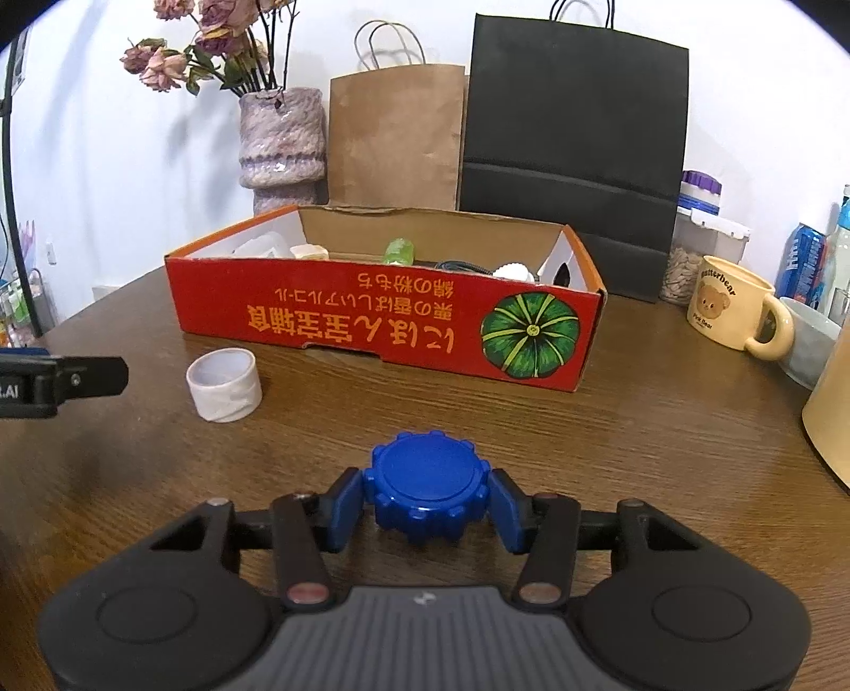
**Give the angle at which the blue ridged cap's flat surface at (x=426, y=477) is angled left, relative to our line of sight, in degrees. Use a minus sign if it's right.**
-5

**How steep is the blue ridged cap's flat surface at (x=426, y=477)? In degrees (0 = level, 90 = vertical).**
2 deg

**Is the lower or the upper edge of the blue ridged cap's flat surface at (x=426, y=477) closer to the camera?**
the lower edge

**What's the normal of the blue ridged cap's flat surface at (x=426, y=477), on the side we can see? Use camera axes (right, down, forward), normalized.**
(0.06, -0.86, -0.50)

